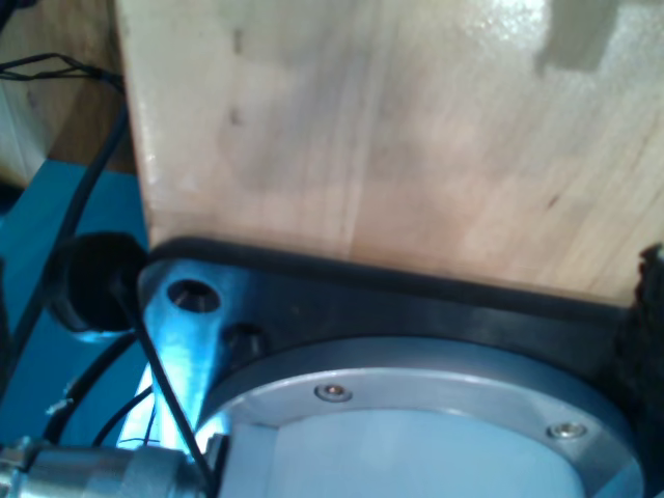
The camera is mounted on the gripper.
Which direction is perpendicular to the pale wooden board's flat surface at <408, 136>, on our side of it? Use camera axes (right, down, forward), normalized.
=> x=-0.10, y=0.71, z=-0.70
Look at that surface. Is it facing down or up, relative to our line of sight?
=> down
